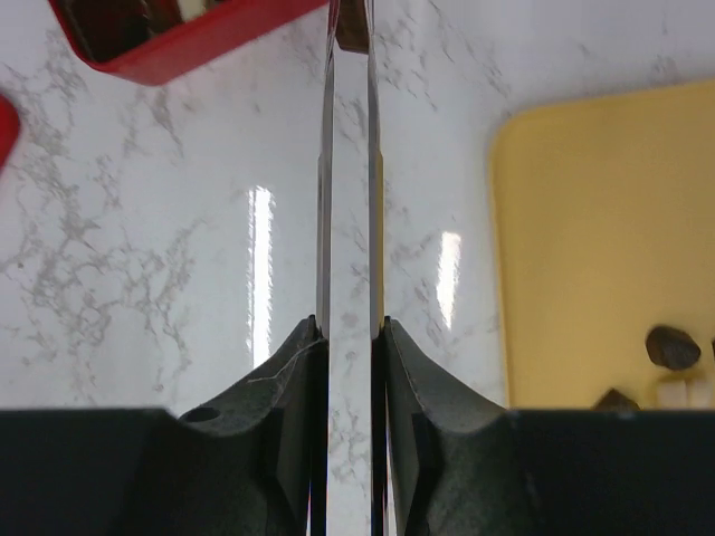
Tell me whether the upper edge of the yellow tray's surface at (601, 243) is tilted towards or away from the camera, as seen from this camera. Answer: towards
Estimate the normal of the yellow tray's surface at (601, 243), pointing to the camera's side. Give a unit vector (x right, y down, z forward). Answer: x=-0.09, y=0.23, z=-0.97
